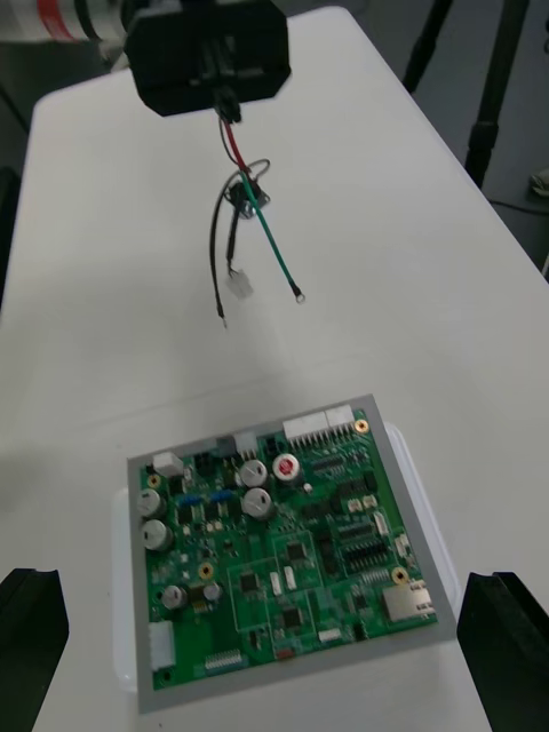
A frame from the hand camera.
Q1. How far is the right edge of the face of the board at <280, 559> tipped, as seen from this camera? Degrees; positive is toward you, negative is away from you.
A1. 9

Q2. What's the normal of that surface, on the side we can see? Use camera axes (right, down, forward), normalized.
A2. x=-0.17, y=-0.48, z=-0.86

